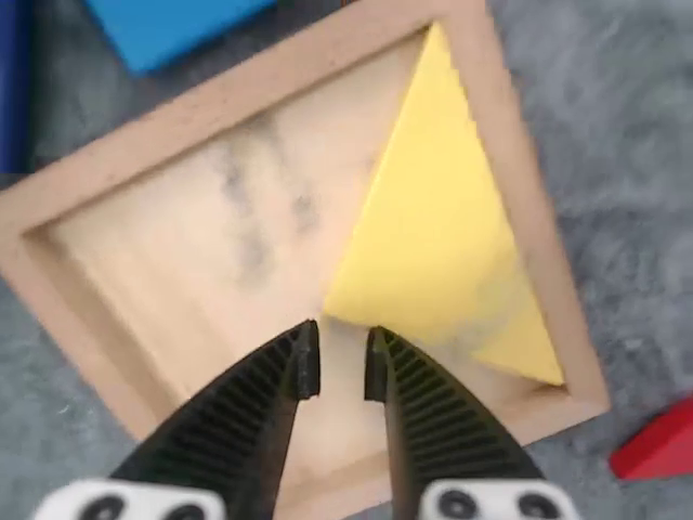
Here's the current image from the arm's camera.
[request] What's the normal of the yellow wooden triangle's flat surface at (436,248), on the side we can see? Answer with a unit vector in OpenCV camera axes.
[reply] x=0.00, y=0.35, z=-0.94
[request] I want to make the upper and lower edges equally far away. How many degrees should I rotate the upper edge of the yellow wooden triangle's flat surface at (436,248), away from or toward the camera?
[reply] turn it 20 deg away from the camera
